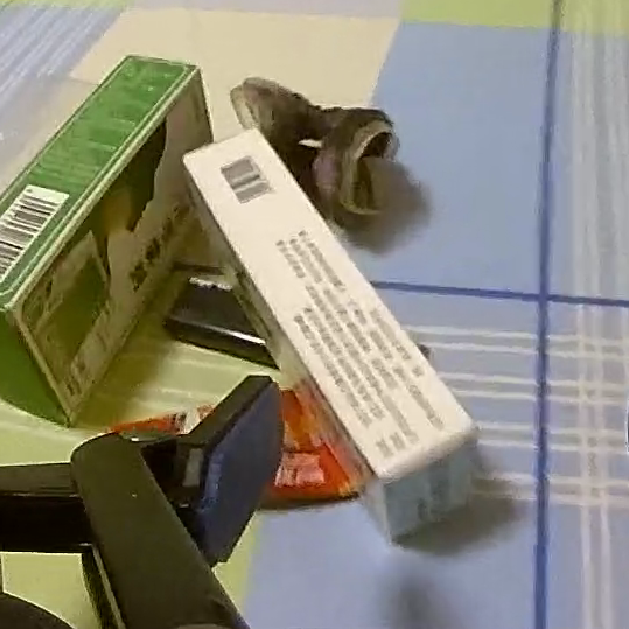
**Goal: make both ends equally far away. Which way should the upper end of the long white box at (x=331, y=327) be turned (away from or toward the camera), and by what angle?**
Turn it 35° toward the camera.

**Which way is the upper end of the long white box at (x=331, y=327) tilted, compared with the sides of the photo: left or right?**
Left.

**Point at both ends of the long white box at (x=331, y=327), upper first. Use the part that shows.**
(x=214, y=139) and (x=455, y=510)

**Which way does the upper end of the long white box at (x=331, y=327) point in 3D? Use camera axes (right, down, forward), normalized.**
[-0.44, -0.70, 0.56]

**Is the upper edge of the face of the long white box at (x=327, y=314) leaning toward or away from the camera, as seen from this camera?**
Away.

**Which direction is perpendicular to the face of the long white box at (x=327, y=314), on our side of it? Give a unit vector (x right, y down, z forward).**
[-0.16, -0.56, -0.81]

